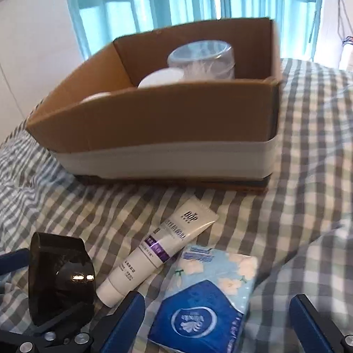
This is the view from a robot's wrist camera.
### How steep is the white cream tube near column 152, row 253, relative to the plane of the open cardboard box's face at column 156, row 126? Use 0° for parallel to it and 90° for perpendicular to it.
55 degrees.

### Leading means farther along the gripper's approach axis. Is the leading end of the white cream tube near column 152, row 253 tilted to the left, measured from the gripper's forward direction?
No.

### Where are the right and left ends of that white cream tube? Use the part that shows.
column 208, row 204 and column 98, row 303

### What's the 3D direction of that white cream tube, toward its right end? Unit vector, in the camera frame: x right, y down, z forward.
(0.75, -0.55, 0.36)

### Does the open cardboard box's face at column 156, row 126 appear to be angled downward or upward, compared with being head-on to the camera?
Down.

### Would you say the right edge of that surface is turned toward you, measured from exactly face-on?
Yes.

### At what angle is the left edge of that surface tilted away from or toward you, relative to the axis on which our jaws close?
Away by 9 degrees.

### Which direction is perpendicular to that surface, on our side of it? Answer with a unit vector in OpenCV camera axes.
(-0.24, 0.80, -0.55)

